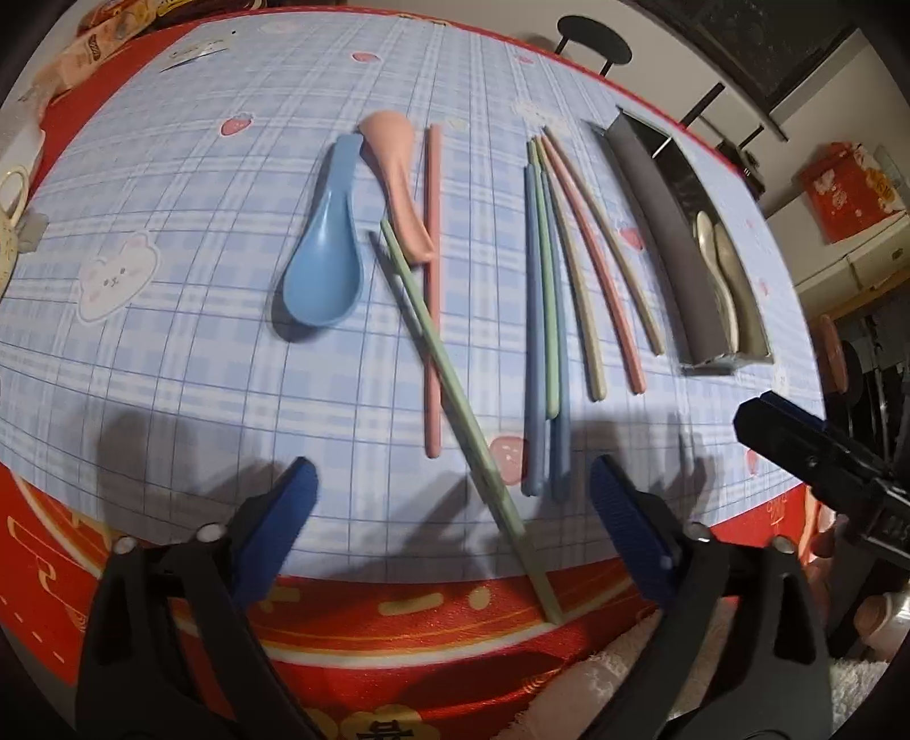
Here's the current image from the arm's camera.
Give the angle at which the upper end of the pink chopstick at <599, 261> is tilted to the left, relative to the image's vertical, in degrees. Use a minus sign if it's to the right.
21
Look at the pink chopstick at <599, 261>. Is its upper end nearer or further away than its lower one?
Further away.
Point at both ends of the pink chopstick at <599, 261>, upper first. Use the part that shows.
<542, 136> and <639, 393>
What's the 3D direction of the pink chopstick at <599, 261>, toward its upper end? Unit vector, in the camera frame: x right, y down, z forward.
(-0.16, -0.95, 0.25)
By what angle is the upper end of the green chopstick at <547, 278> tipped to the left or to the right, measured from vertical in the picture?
Left by 4°.
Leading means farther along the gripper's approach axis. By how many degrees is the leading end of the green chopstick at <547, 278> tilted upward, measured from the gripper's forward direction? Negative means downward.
55
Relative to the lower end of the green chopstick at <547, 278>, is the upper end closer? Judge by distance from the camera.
No.
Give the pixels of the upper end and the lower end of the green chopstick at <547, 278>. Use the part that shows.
<532, 139> and <552, 419>
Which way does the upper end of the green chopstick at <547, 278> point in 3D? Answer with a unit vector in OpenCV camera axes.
(0.07, -0.94, 0.32)
